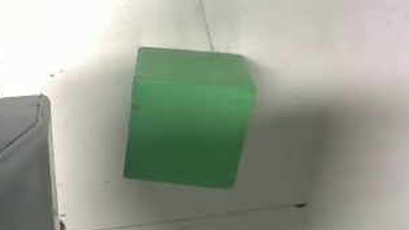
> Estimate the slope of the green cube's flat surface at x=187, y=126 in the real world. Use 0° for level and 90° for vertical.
1 degree
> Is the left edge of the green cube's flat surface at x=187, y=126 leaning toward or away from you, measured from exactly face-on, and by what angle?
3 degrees toward
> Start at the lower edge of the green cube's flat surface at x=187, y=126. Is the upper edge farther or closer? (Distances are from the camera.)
closer
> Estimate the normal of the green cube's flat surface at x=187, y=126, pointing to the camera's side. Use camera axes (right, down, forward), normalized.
x=0.08, y=0.38, z=-0.92
